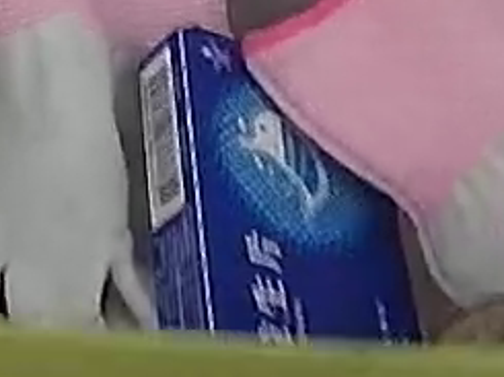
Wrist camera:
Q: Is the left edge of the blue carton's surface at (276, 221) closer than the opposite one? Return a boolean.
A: true
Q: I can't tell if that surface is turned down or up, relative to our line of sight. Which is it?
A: up
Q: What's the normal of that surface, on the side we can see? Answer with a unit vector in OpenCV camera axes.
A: x=0.52, y=-0.51, z=-0.69
